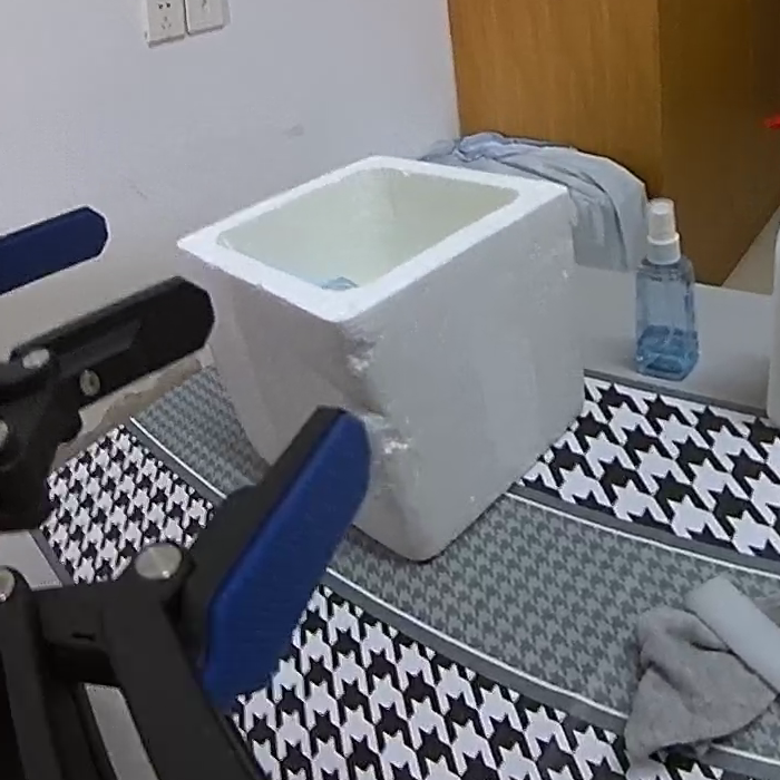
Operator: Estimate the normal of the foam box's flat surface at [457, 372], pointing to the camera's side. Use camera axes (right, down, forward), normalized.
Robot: x=0.66, y=0.30, z=-0.68
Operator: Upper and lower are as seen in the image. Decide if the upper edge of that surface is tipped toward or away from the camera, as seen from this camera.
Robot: Toward.
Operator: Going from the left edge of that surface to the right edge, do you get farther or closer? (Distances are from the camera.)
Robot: Farther.
